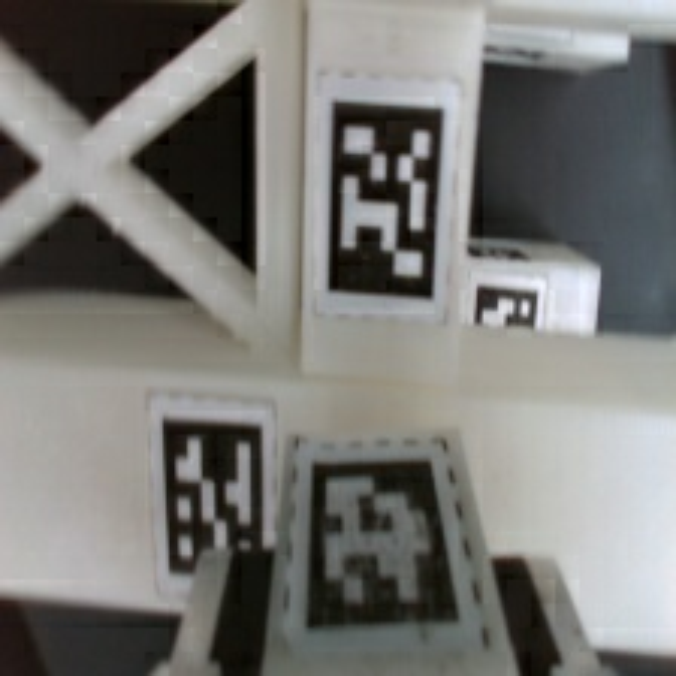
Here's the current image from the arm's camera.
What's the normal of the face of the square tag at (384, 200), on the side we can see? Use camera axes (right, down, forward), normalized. x=-0.05, y=0.29, z=-0.96
